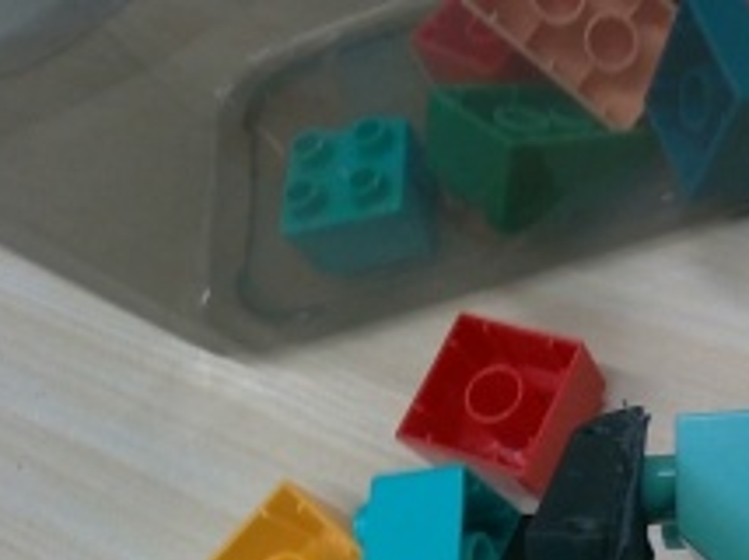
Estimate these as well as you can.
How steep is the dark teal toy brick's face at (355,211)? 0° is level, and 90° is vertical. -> 85 degrees
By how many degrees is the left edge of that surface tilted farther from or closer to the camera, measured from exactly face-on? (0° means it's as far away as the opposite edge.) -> closer by 6 degrees
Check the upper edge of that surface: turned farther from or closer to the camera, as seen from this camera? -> closer
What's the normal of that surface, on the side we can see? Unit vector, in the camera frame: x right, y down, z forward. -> x=0.09, y=0.81, z=-0.58
